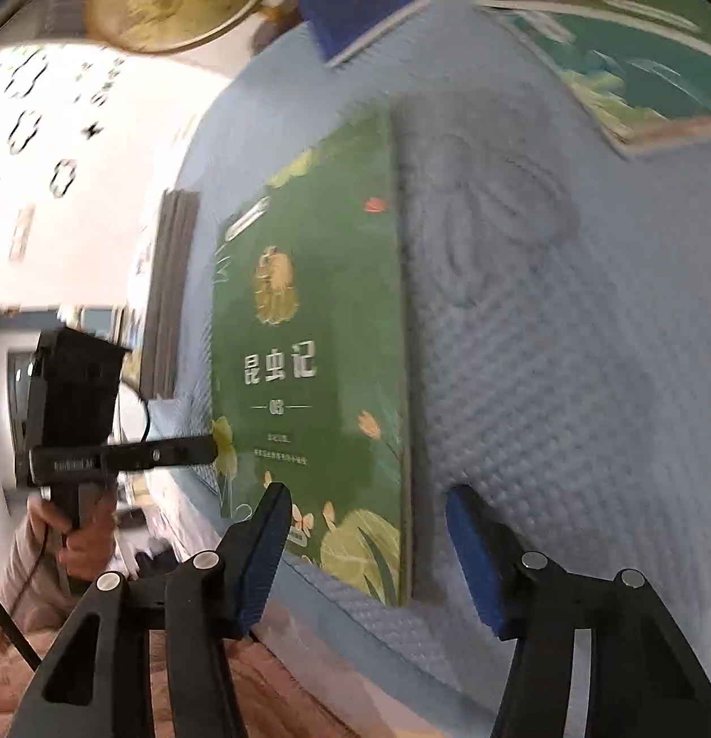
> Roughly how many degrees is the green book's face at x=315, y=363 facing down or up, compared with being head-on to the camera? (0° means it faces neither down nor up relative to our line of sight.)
7° up
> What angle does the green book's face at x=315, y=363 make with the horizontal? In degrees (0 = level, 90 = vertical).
3°
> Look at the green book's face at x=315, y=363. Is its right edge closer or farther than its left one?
closer
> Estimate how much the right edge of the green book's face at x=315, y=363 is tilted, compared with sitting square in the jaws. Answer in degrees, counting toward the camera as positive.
41
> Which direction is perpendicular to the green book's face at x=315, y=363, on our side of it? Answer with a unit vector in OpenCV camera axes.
[-0.68, -0.07, -0.73]
